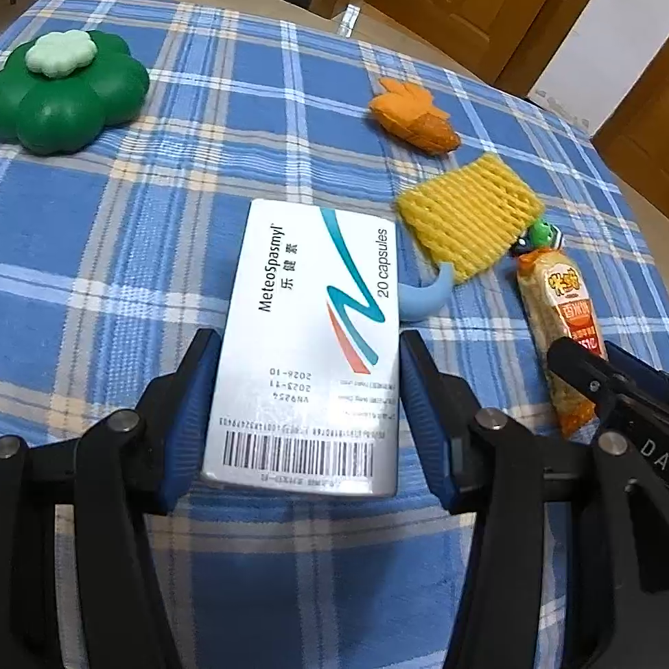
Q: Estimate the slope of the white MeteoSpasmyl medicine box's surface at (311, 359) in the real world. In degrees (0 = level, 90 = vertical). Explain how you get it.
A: Normal (right, down, forward): (0.18, -0.37, -0.91)
Up: (0.33, -0.38, -0.86)
Result: 9°
